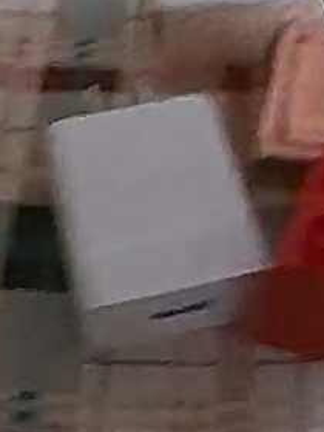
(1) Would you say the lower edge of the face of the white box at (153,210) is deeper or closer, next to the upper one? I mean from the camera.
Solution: closer
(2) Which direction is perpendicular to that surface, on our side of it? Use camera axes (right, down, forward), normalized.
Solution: [-0.01, -0.54, -0.84]
